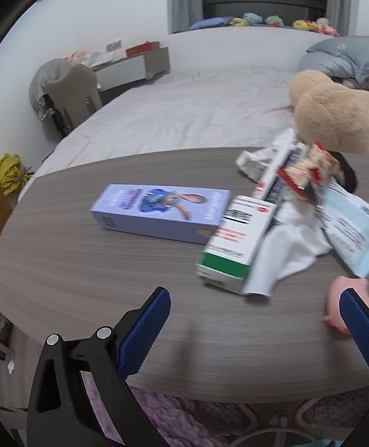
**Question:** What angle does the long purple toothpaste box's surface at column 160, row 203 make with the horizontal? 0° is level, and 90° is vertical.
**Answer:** 1 degree

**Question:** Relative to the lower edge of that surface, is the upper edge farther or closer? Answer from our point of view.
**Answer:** Farther

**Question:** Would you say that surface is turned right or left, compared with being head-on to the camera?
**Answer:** Left

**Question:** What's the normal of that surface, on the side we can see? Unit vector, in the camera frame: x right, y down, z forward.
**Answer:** (-0.24, -0.62, -0.74)

